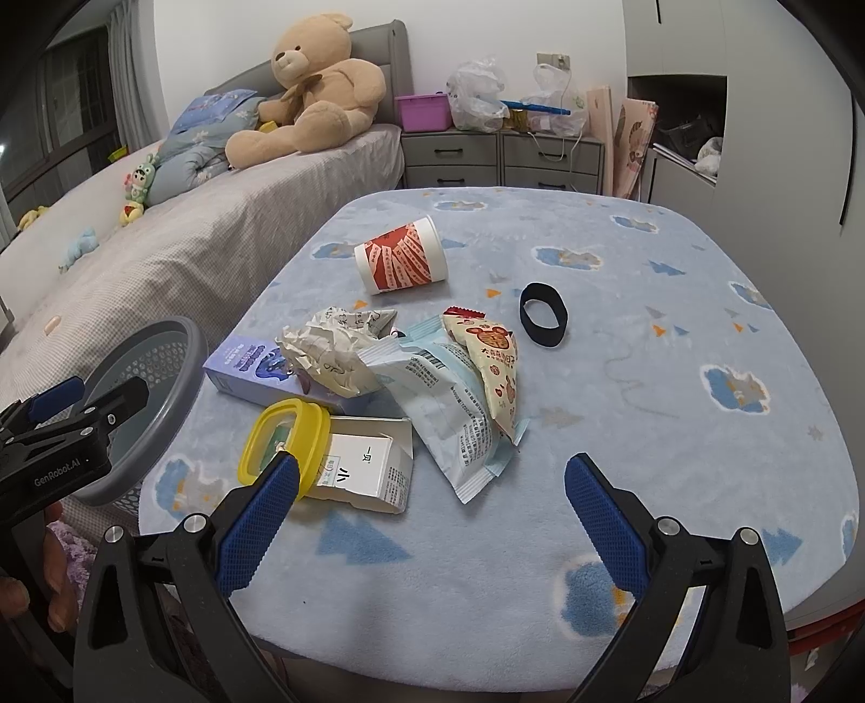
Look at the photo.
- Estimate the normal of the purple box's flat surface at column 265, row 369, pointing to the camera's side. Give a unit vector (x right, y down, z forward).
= (-0.09, -0.72, -0.69)
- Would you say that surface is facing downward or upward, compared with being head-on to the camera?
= up
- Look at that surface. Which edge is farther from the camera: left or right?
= left
